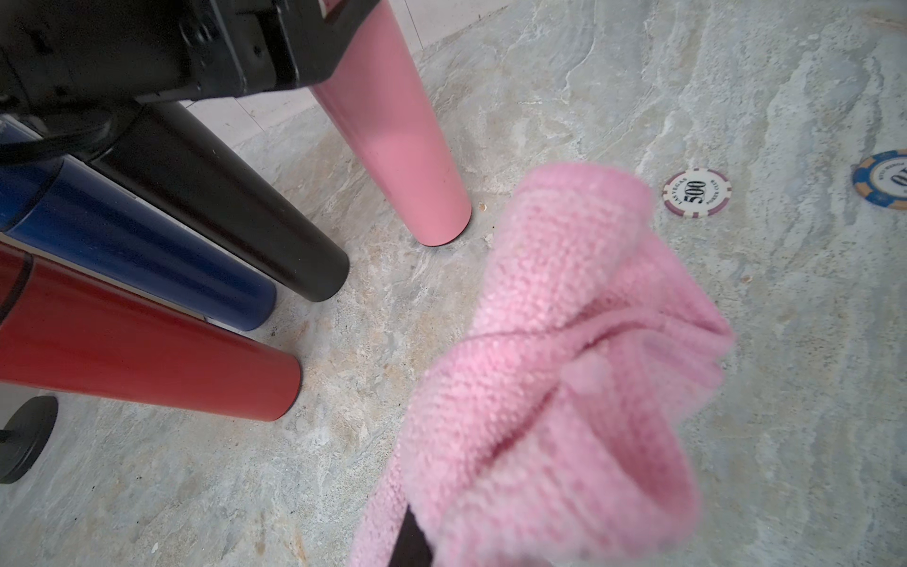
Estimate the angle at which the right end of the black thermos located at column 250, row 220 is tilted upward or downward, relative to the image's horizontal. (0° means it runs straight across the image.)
37° down
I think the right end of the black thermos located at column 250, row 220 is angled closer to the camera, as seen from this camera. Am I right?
nope
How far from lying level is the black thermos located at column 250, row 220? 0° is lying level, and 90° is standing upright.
88°
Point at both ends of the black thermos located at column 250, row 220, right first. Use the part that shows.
column 340, row 288 and column 122, row 123
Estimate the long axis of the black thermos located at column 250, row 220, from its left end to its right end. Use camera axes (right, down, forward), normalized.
(0.35, 0.47, 0.81)
